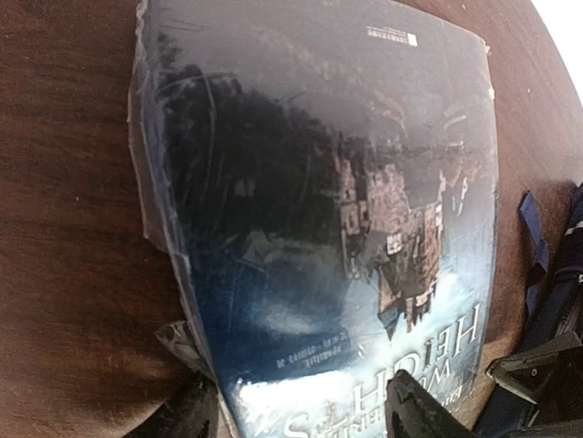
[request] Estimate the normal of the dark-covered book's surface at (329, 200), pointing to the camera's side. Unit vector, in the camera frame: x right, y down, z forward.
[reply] [0.46, 0.14, -0.88]
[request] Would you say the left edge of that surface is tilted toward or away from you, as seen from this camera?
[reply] toward
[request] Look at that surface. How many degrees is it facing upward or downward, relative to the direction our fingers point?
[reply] up by 14°
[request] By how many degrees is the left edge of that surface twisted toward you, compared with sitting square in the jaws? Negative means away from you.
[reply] 29
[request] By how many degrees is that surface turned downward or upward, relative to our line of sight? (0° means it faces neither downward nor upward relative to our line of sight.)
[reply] down by 6°
